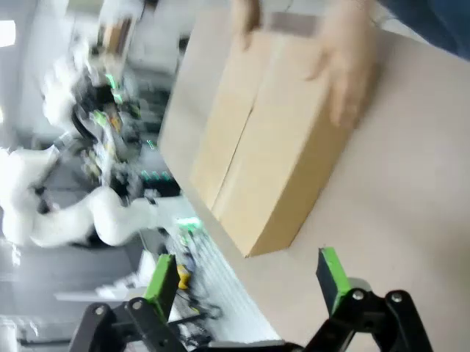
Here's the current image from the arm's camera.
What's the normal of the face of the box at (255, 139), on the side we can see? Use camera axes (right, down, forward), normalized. (-0.80, -0.02, -0.60)
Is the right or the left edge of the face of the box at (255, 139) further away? the left edge
